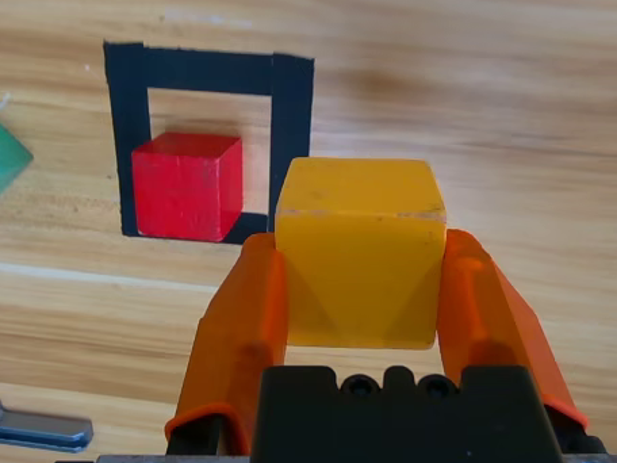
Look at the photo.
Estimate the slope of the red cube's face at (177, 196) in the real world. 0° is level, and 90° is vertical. 2°
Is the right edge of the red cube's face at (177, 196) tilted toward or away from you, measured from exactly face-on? toward
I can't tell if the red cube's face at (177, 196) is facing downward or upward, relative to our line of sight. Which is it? down
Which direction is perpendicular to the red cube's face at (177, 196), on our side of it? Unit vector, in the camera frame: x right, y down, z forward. [-0.17, 0.41, -0.90]
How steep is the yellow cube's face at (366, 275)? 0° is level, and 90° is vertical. 3°
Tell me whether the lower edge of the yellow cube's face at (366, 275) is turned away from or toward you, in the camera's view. away
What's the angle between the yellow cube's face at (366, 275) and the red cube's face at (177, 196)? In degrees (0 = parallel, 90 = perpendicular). 5°
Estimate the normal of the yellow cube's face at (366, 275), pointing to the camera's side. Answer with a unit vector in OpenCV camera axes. [-0.08, 0.42, -0.91]
